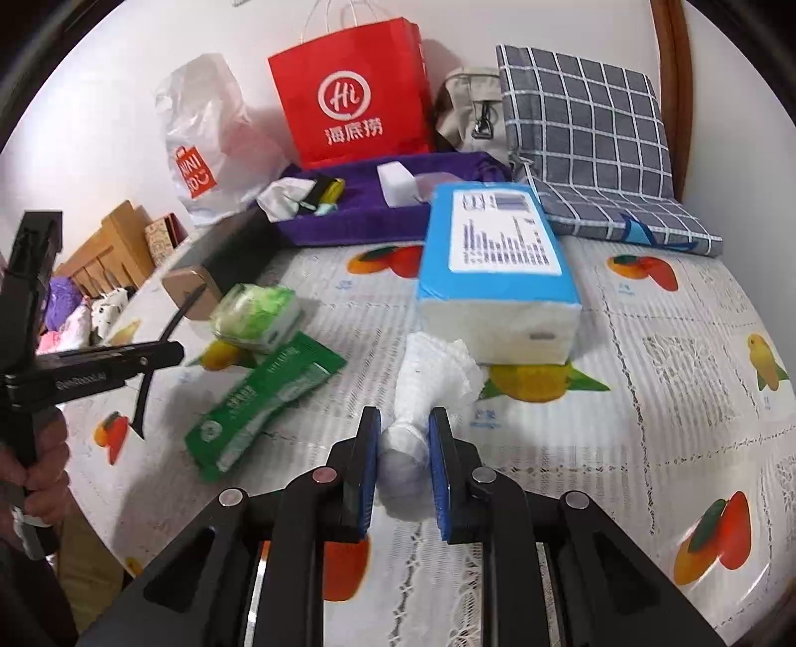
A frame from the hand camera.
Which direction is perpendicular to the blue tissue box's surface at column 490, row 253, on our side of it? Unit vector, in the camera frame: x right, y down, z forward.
(-0.18, -0.67, -0.72)
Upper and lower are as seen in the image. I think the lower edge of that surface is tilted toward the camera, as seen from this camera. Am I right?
yes
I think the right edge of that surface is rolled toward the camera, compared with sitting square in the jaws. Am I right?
yes
